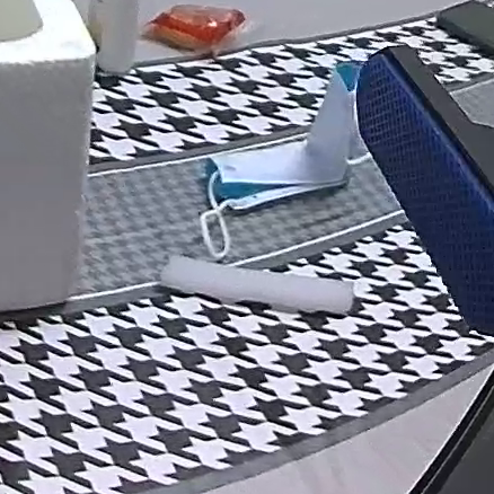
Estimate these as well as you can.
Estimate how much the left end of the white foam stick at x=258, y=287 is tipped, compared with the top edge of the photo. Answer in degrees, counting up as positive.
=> 8
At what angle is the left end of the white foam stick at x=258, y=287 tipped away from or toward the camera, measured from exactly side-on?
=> 5° toward the camera
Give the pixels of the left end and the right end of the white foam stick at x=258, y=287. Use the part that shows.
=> x=162, y=271 and x=354, y=298
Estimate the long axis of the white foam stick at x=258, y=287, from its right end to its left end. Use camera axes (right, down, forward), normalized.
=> x=-0.98, y=-0.19, z=-0.05
